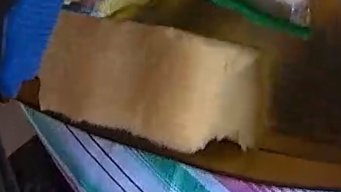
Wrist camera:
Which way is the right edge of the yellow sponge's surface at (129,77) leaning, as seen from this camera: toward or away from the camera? toward
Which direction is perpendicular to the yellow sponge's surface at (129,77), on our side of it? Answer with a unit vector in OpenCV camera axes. x=-0.39, y=0.15, z=-0.91
